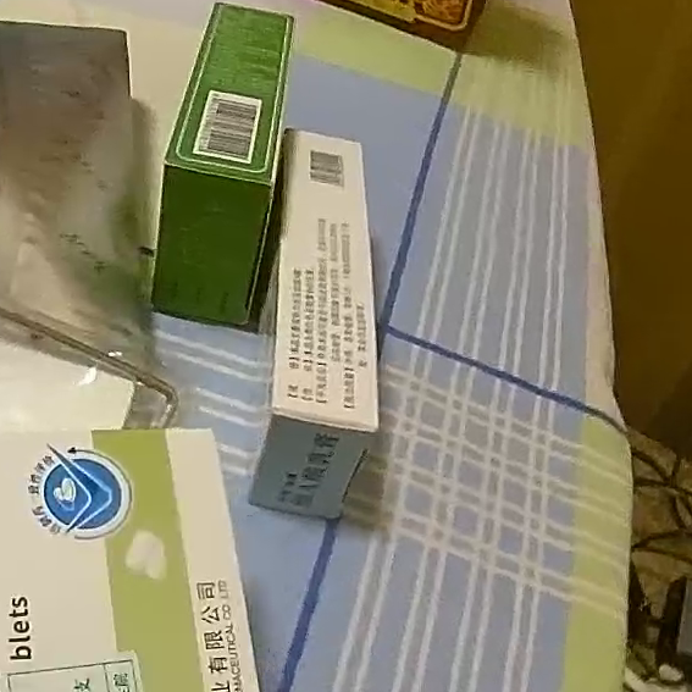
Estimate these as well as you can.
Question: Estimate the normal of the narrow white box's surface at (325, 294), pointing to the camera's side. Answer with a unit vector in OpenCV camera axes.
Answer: (0.26, -0.68, -0.69)

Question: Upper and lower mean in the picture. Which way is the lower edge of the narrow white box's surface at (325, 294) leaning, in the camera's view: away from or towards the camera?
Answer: towards

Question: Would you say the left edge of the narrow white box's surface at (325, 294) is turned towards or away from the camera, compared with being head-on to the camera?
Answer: towards

